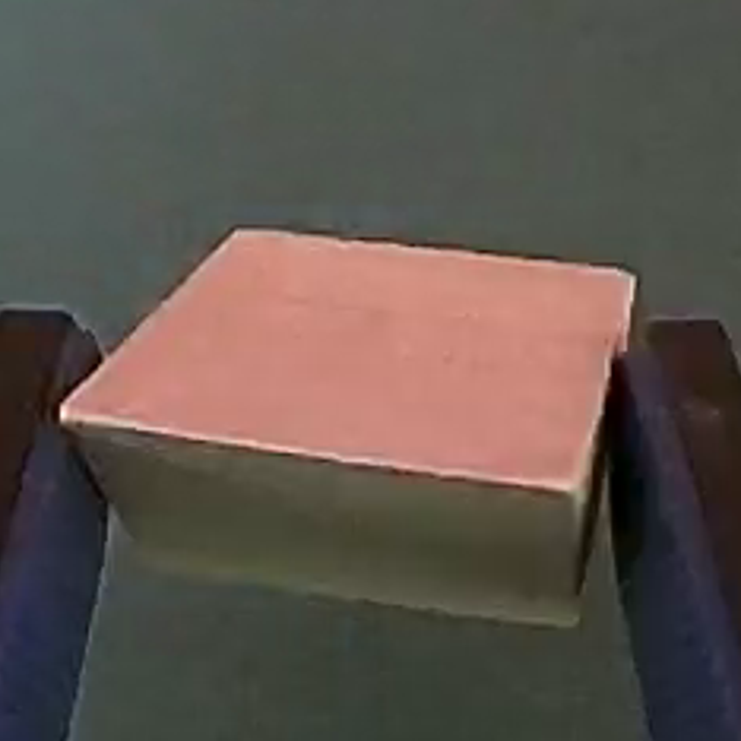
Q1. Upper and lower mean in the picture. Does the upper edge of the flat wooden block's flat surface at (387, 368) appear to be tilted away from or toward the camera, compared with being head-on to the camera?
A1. away

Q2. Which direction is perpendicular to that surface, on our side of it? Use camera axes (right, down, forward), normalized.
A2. x=0.04, y=-0.85, z=-0.53

